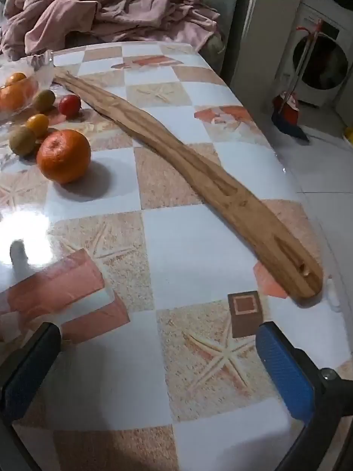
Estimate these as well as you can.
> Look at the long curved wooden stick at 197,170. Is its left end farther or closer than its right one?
Farther
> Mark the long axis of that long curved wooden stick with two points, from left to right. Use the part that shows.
55,74 and 317,294
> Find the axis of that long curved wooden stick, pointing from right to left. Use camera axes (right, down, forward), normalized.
[-0.64, -0.70, 0.31]
